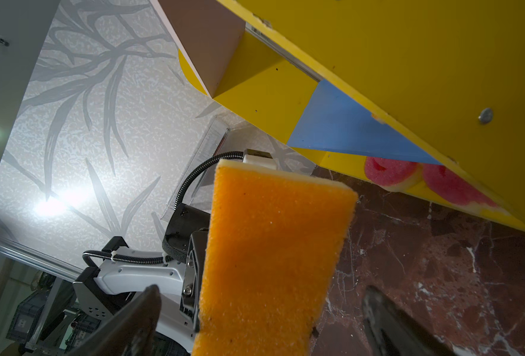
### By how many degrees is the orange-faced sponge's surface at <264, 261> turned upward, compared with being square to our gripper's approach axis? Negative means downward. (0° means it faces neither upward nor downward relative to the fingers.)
14

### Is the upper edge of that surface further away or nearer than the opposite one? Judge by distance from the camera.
nearer

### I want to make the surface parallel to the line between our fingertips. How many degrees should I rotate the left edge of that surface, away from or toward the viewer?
turn it 2° away from the viewer

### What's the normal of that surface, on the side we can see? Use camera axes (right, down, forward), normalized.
x=0.06, y=0.21, z=-0.98

